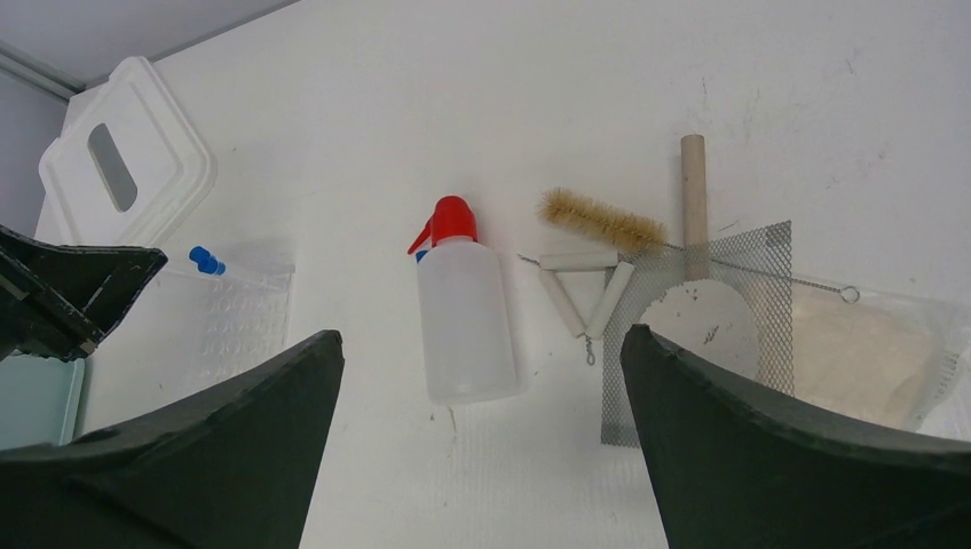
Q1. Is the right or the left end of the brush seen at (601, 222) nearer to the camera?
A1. The right end.

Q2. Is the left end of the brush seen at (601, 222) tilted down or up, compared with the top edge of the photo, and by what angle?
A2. Up by 21 degrees.

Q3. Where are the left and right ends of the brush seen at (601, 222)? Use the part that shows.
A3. (542, 199) and (663, 246)

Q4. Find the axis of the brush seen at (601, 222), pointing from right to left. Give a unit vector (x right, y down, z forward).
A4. [-0.77, -0.40, 0.50]

